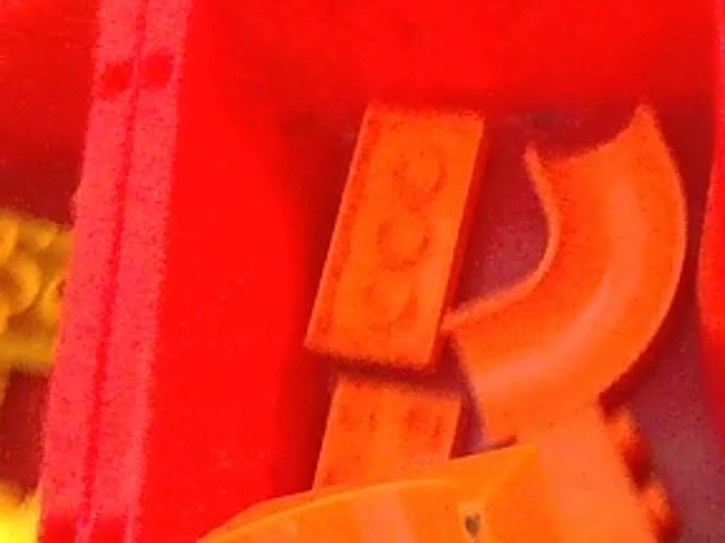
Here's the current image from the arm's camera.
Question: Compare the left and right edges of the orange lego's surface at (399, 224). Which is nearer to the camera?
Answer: The right edge.

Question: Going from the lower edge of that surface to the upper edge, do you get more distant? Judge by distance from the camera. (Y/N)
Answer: Y

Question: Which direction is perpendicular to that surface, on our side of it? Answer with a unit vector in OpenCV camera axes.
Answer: x=-0.27, y=-0.28, z=-0.92

